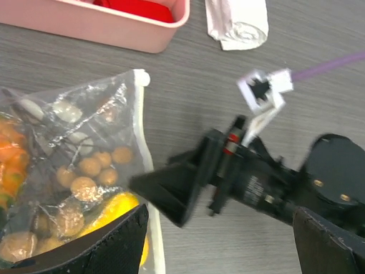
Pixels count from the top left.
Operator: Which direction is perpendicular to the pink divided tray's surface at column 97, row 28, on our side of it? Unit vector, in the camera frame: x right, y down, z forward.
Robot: [-0.04, 0.99, -0.16]
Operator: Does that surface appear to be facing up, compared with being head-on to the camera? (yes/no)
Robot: No
